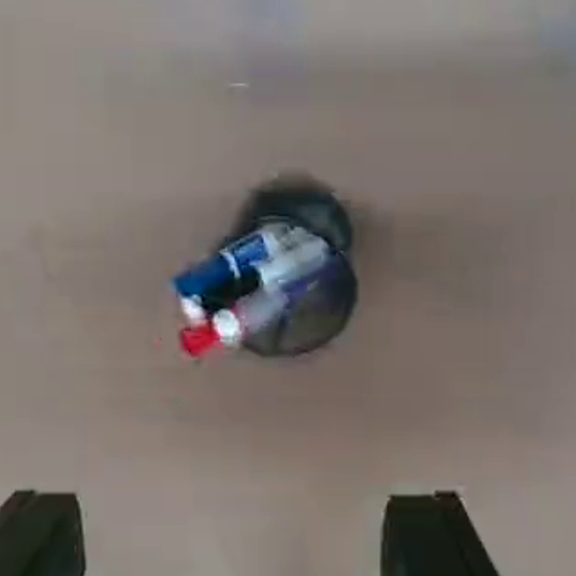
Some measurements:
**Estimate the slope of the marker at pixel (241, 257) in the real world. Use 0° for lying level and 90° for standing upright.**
53°

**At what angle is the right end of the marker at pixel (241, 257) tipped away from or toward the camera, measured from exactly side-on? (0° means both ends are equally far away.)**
away from the camera by 36°

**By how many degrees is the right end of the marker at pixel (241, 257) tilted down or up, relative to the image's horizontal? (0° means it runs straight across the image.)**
up by 28°

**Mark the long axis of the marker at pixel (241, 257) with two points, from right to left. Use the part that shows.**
(305, 222) and (176, 292)

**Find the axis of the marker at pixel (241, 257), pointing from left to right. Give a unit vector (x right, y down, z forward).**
x=0.67, y=-0.41, z=0.62

